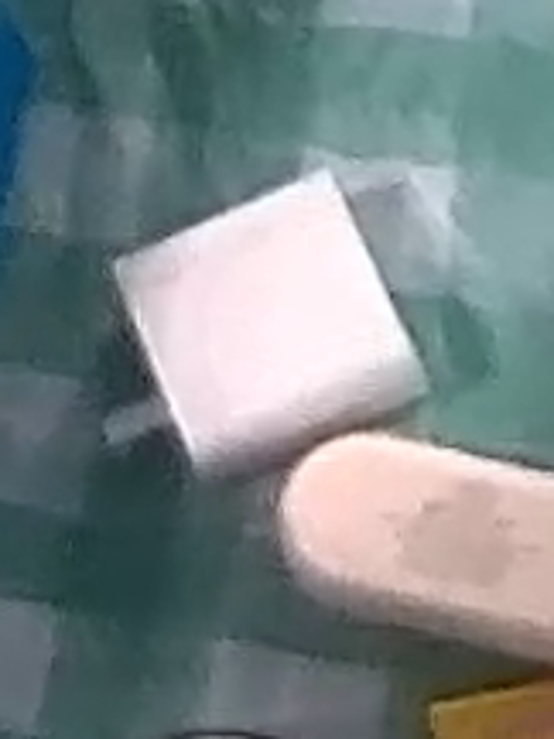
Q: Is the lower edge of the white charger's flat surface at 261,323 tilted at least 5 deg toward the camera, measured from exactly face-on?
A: yes
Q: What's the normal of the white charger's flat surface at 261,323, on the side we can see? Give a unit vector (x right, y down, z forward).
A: [-0.16, -0.26, -0.95]
